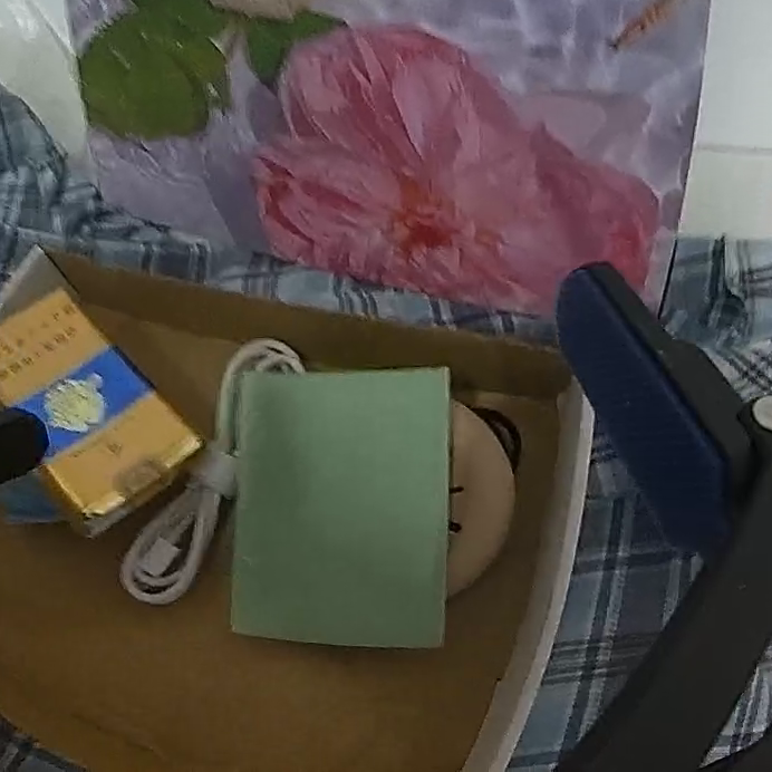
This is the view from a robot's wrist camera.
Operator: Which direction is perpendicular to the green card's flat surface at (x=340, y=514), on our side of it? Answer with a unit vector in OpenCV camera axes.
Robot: [-0.19, -0.05, -0.98]
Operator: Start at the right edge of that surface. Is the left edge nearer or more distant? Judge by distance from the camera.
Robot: More distant
